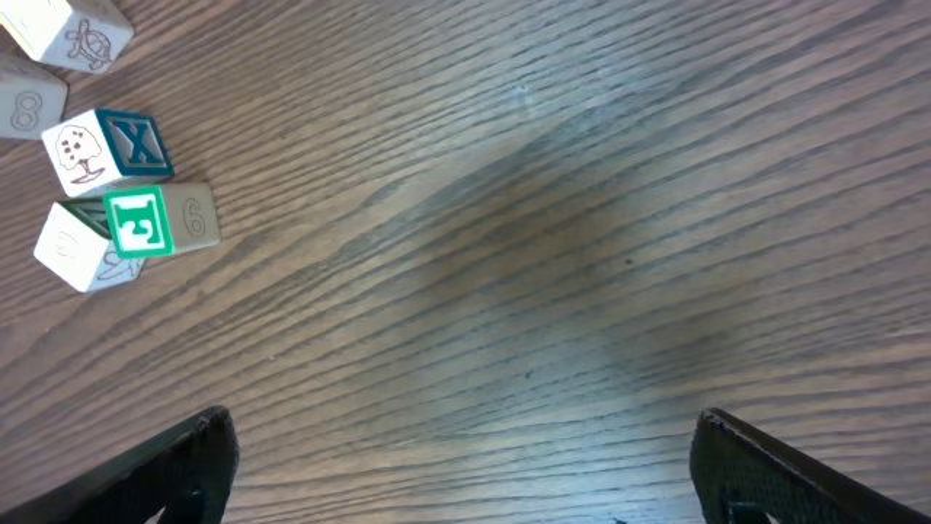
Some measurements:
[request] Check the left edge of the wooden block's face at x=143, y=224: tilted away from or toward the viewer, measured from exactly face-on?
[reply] away
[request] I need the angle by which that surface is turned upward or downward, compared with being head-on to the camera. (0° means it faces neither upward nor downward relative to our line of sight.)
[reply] 11 degrees down
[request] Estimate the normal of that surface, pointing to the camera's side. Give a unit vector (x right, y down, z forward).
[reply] (-0.16, 0.20, -0.97)
